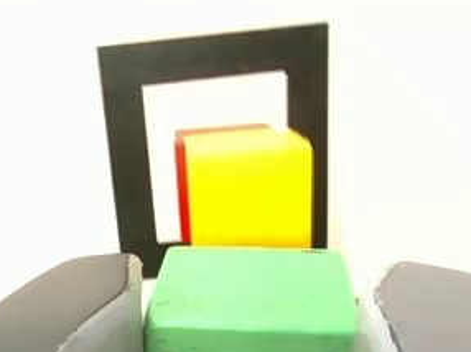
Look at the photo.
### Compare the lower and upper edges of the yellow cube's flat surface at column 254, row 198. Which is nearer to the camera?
the upper edge

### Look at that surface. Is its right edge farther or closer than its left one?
farther

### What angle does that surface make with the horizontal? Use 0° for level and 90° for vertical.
1°

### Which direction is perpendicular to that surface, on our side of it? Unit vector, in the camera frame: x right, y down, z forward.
(0.12, 0.18, -0.98)

